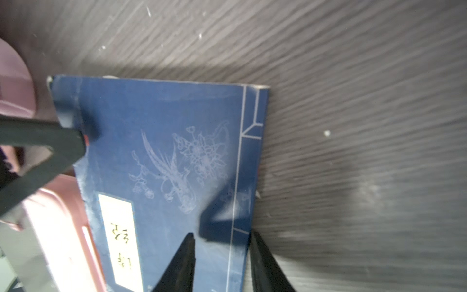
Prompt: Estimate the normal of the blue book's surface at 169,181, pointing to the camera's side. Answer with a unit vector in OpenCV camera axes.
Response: [-0.22, 0.27, -0.94]

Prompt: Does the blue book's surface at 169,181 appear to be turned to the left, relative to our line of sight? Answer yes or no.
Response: Yes

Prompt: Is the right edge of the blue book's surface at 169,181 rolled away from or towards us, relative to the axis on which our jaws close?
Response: Towards

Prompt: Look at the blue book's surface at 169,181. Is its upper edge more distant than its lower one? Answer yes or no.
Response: No

